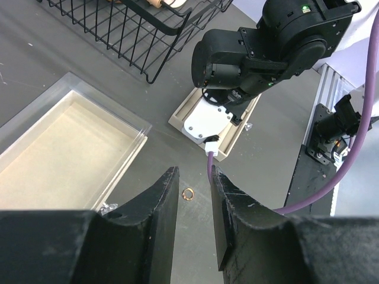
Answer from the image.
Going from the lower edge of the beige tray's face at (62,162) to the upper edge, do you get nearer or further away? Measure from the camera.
Further away

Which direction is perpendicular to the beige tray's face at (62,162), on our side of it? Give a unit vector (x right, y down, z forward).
(0.38, -0.38, -0.84)

